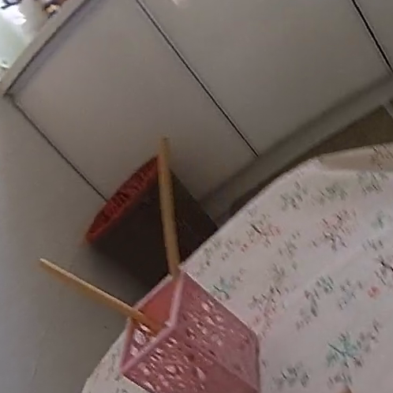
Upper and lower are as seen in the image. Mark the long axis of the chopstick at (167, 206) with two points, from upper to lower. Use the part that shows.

(163, 136) and (176, 276)

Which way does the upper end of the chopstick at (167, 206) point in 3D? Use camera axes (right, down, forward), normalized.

(-0.14, -0.99, 0.05)

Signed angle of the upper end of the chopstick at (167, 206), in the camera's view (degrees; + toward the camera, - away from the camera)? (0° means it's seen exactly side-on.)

-2

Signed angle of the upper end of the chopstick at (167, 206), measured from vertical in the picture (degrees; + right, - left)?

-5

